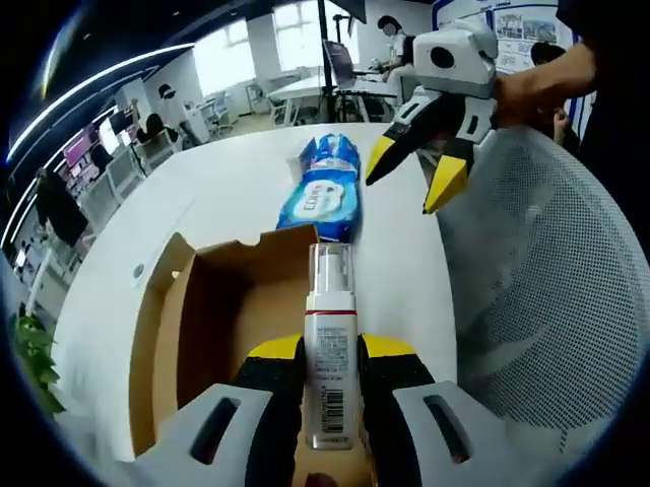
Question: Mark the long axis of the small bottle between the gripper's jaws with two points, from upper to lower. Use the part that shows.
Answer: (331, 243) and (331, 449)

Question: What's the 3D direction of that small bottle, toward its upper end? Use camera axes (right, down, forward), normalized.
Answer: [0.02, -0.85, 0.52]

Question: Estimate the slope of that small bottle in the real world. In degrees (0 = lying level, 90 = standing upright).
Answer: 9°

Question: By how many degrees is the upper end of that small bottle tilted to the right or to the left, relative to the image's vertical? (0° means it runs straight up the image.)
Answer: 0°

